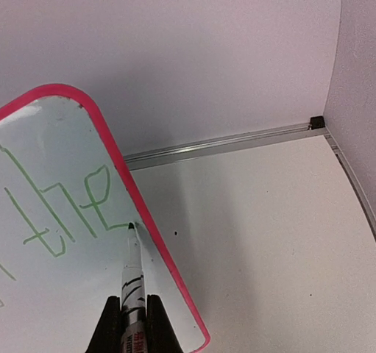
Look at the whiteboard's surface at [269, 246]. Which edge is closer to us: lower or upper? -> lower
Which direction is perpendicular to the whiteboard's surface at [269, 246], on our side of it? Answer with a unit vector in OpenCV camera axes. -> (-0.13, -0.60, -0.79)
